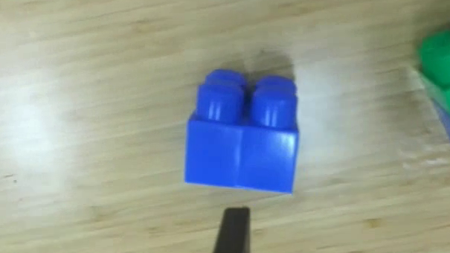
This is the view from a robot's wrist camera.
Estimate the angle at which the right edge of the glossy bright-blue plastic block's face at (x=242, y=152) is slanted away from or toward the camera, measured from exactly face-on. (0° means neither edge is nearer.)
toward the camera by 5°

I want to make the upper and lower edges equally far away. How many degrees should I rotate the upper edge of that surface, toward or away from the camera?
turn it away from the camera by 19°

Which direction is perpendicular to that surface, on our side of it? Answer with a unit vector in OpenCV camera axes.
x=-0.11, y=0.28, z=-0.95

